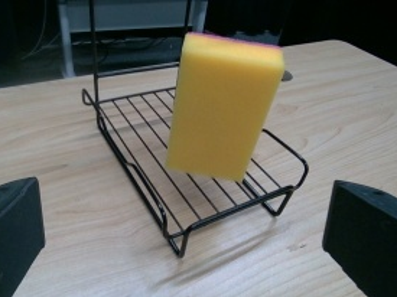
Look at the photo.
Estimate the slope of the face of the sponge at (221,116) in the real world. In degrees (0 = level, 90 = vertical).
88 degrees
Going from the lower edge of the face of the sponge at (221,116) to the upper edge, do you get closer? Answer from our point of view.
Yes
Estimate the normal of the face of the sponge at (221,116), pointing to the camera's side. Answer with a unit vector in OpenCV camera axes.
[-0.06, 0.59, -0.80]
